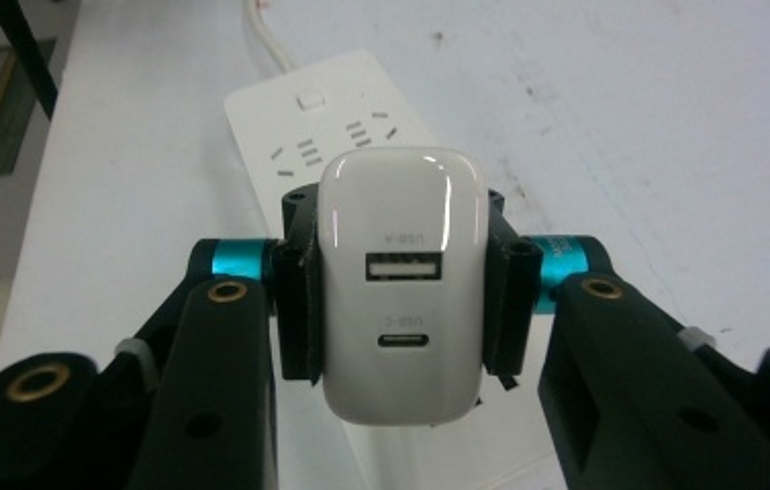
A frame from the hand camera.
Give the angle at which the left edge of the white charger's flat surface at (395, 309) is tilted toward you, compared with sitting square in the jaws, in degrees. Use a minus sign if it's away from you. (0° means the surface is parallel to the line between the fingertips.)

-1

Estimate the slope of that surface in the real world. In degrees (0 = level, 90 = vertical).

37°.

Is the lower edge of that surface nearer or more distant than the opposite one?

More distant.

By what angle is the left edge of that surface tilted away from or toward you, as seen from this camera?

5° toward me.

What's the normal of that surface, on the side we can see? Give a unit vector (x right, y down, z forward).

(0.06, 0.11, -0.99)

